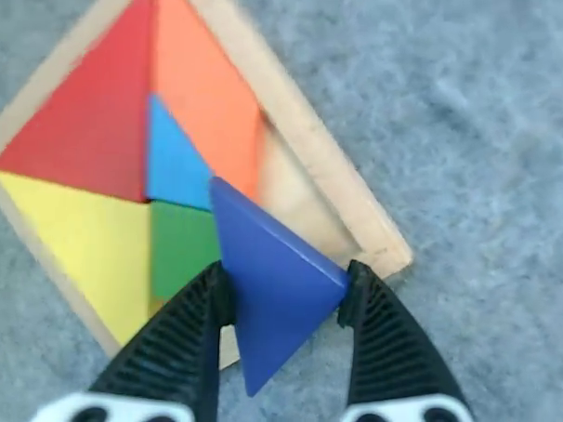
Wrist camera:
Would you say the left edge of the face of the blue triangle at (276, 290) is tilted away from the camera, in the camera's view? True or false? True.
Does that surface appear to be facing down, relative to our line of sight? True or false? True.
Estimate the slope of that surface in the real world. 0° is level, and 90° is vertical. 5°.
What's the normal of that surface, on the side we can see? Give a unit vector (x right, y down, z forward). x=-0.38, y=0.33, z=-0.86
